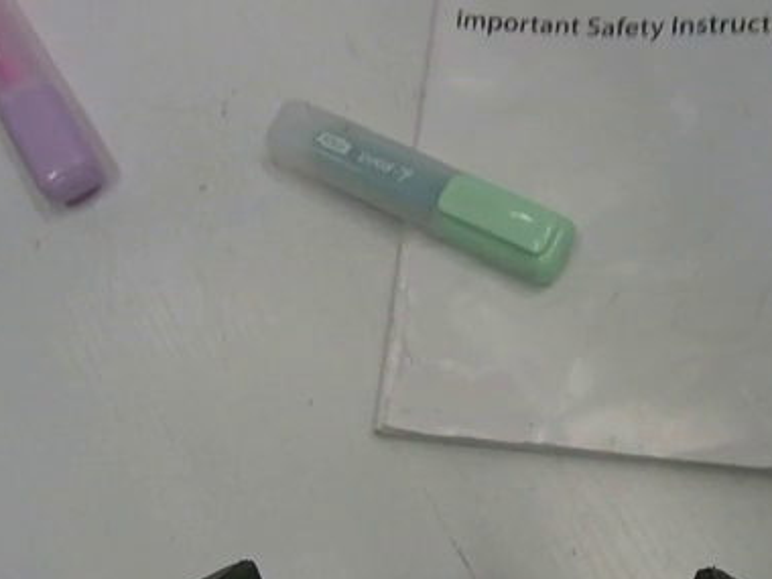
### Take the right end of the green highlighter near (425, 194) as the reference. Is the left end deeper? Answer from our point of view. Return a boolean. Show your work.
Ends: left (271, 124); right (567, 259)
Axis, right to left (right, down, forward): [-0.80, -0.38, 0.47]
Result: True

